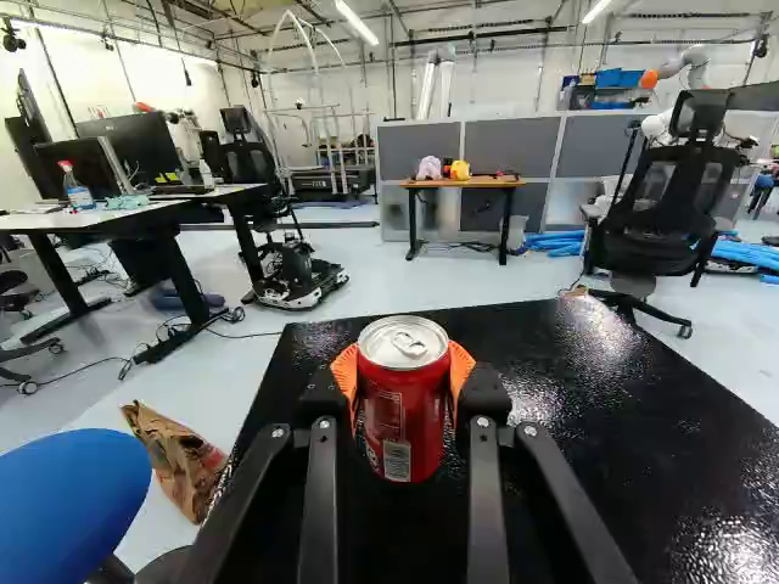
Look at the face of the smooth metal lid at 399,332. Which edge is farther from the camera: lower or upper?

upper

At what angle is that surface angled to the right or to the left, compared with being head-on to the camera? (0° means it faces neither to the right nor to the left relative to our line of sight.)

0 degrees

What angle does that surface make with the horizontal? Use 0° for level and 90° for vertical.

6 degrees

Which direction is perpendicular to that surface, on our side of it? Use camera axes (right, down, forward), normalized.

(-0.02, -0.85, -0.52)

